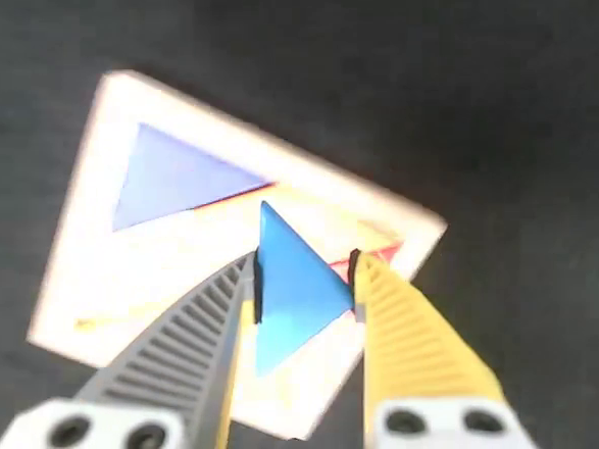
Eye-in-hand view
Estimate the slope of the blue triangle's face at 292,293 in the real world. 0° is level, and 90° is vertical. 17°.
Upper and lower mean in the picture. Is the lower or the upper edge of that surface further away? Lower.
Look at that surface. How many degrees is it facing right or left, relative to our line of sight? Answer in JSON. {"direction": "left", "degrees": 4}
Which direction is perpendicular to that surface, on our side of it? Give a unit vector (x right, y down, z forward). x=-0.06, y=0.21, z=-0.98
